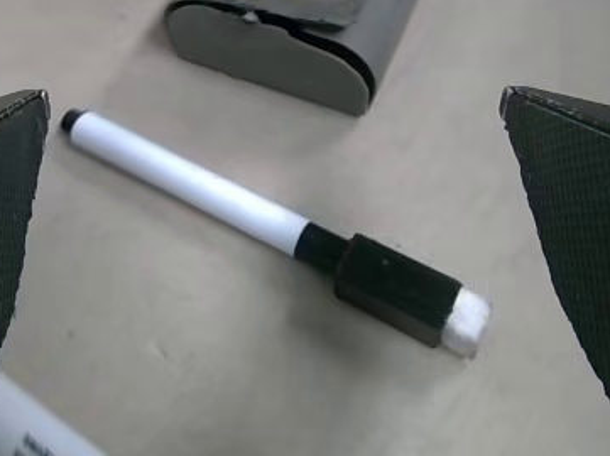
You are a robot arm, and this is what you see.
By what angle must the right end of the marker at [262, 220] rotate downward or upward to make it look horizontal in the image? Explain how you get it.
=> Ends: right [483, 333]; left [63, 117]
Result: turn it 27° up
